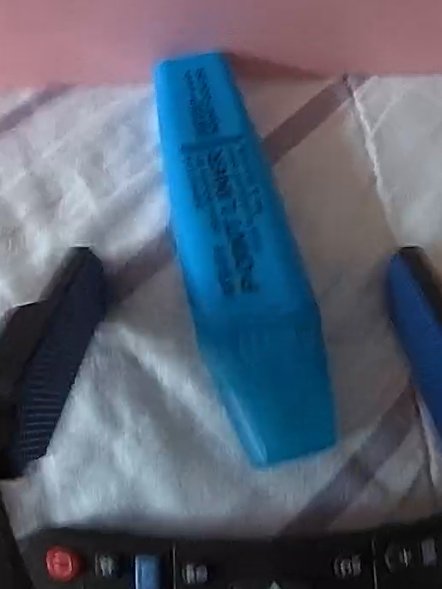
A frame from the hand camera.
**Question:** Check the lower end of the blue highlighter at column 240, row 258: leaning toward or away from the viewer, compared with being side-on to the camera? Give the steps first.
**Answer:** Ends: lower column 298, row 458; upper column 186, row 55
Axis, upper to lower (right, down, forward): [0.23, 0.93, -0.27]
Result: toward

